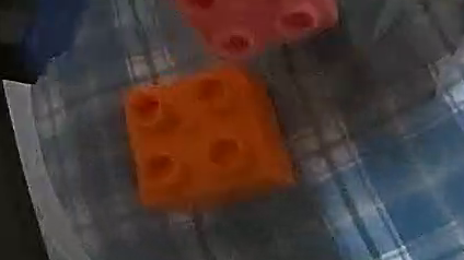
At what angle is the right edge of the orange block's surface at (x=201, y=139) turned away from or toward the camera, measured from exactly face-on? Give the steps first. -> Normal (right, down, forward): x=-0.39, y=-0.13, z=-0.91
Result: toward the camera by 25 degrees
